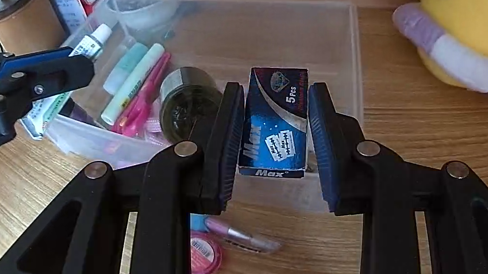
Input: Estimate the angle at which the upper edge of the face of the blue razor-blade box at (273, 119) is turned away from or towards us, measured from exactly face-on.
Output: Away by 33 deg.
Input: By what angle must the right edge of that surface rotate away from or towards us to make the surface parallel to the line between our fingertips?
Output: Turn it away from us by 2 deg.
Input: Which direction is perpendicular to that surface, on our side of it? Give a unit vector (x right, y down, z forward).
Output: (-0.11, -0.50, -0.86)
